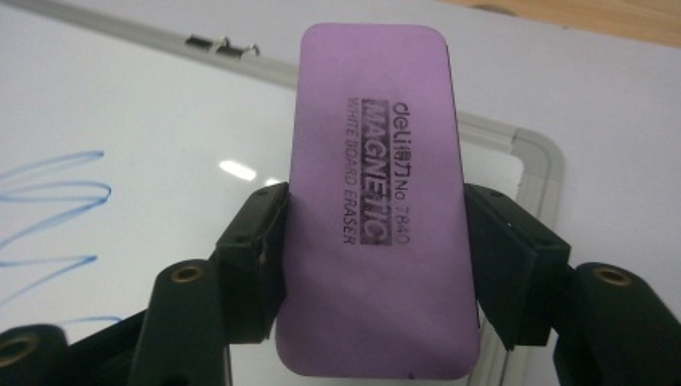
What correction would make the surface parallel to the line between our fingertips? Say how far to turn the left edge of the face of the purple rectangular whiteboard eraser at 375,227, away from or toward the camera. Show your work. Normal (right, down, forward): x=-0.04, y=-0.29, z=-0.96
Line between the fingertips: x=1.00, y=0.01, z=0.01
Result: turn it toward the camera by 3 degrees
